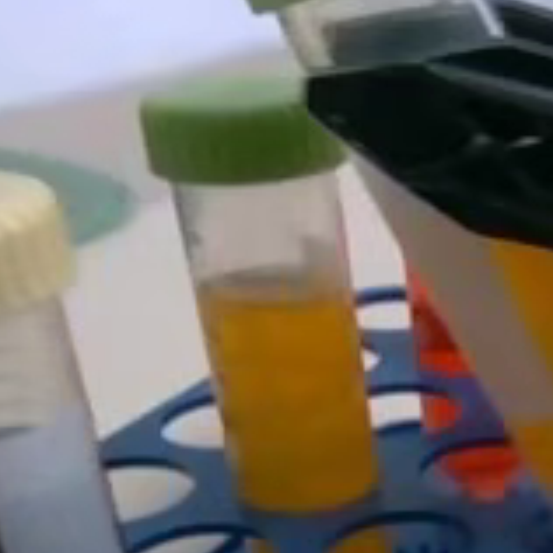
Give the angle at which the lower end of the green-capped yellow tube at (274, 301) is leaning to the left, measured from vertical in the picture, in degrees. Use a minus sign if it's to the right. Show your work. Ends: lower (313, 513); upper (233, 75)
Result: -10
